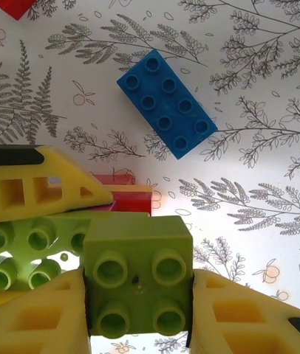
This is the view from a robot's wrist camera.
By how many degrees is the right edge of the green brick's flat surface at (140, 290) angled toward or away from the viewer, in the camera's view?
Away from the viewer by 1 deg
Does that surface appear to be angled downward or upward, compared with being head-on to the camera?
Downward
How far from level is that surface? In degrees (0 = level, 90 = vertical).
7 deg
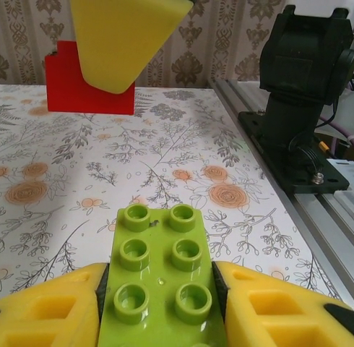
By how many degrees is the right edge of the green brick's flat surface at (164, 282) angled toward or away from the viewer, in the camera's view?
Away from the viewer by 4 deg
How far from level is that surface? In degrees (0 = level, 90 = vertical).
1 deg
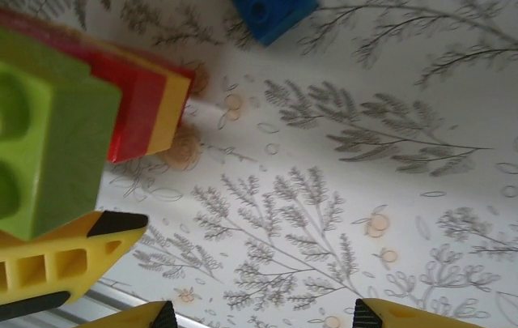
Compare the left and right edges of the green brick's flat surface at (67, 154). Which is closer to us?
The left edge
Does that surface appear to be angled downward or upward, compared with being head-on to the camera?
Downward
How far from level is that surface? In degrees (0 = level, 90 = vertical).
90 deg
